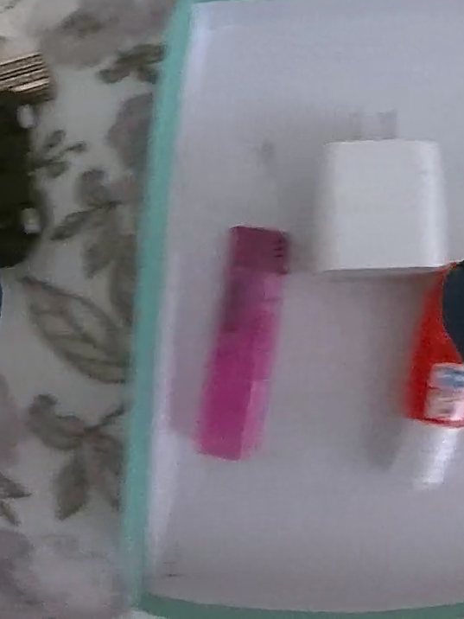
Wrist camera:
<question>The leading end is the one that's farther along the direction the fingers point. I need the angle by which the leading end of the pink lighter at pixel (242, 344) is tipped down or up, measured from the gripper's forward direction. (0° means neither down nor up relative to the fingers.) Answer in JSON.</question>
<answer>{"direction": "up", "degrees": 52}</answer>
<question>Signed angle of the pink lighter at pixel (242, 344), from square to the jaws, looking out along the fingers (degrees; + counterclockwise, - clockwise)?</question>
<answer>-11</answer>
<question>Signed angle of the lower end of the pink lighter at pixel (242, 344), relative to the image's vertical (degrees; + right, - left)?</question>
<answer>-9</answer>
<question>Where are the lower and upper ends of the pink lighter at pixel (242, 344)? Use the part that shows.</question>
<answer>(223, 459) and (260, 227)</answer>
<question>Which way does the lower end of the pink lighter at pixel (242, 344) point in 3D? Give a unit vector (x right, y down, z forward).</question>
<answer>[-0.15, 0.99, -0.02]</answer>
